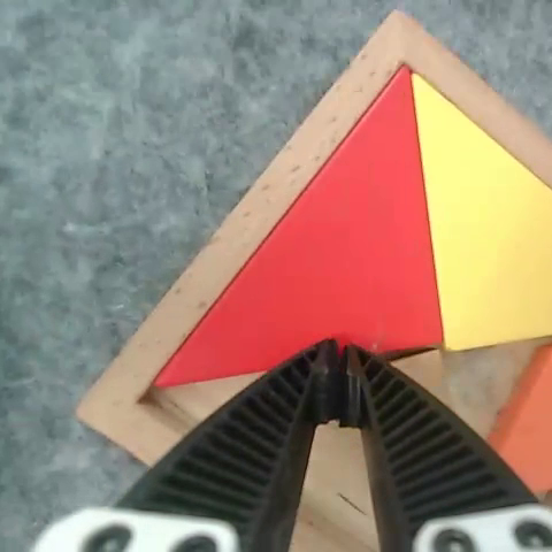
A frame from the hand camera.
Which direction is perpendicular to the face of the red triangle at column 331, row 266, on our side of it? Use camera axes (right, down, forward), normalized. (-0.03, 0.00, -1.00)
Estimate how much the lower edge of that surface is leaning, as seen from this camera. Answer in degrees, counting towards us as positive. 1
